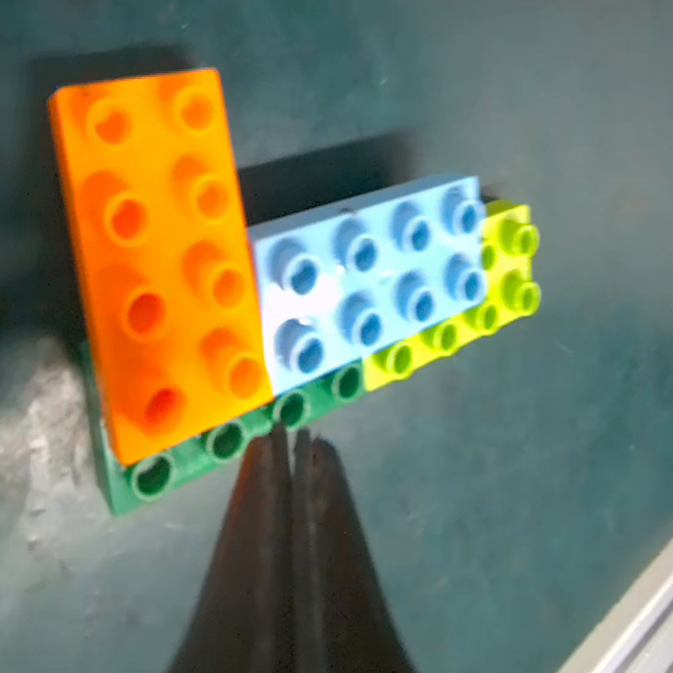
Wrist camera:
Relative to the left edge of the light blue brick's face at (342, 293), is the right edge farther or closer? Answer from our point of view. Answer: farther
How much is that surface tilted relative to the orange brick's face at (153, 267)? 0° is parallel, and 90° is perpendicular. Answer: 8°
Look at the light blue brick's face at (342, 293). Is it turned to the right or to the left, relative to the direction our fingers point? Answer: right
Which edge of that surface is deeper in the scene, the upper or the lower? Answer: lower
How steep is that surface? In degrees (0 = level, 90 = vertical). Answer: 7°
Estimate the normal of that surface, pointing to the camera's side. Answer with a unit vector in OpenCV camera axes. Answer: x=0.59, y=0.20, z=-0.78
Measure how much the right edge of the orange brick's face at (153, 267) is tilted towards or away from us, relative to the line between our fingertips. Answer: away by 26°
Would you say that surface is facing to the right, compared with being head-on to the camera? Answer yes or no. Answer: yes
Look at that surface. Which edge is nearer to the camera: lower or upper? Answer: upper
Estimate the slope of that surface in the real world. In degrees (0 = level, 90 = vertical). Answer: 9°
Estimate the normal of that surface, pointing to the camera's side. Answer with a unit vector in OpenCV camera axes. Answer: x=0.48, y=0.24, z=-0.84
